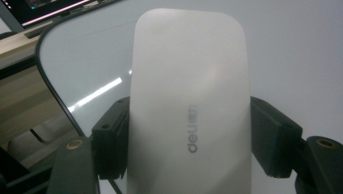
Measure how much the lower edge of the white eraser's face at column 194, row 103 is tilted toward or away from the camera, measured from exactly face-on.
6° toward the camera
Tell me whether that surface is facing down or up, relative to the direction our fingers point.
Up
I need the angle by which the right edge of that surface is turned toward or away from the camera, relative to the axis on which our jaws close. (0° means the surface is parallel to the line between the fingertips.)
4° away from the camera
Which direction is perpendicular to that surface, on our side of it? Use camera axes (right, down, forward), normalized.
(0.06, -0.14, -0.99)
